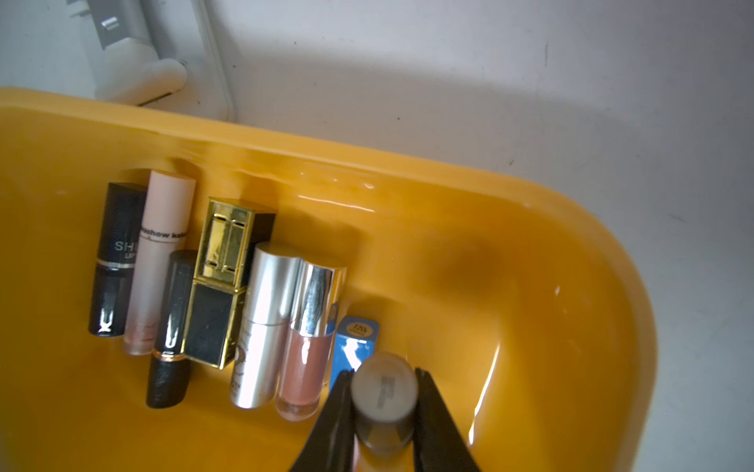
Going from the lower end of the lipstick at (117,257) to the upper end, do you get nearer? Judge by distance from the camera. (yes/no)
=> yes
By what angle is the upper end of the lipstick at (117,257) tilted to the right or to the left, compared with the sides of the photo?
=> 8° right
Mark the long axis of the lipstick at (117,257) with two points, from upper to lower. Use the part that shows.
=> (128,182) and (105,337)
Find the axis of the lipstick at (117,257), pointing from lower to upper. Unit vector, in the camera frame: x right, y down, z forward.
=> [0.27, -0.95, -0.13]
